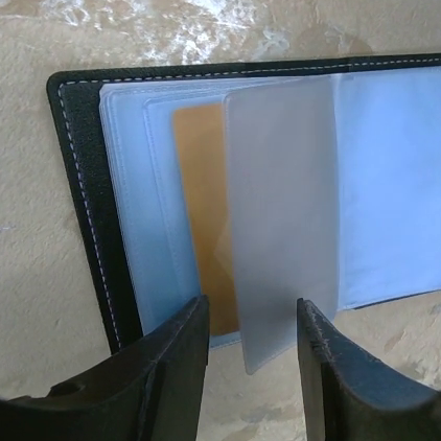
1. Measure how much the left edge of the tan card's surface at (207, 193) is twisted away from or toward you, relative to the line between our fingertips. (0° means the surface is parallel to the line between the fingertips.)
toward me by 22 deg
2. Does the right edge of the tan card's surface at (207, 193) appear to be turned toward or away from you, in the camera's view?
away from me
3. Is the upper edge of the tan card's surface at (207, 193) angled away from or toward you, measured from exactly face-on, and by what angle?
toward me by 10 deg
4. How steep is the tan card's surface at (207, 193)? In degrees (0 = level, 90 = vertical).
2 deg
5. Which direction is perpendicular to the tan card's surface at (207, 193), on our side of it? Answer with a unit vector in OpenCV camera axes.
[0.26, 0.23, -0.94]
